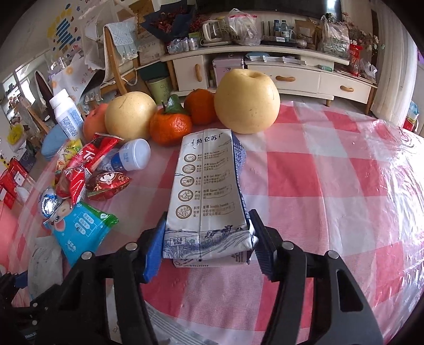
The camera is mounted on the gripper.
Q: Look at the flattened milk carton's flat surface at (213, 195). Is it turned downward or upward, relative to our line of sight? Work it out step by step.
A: Normal (right, down, forward): x=-0.28, y=-0.64, z=-0.71
Result: Up.
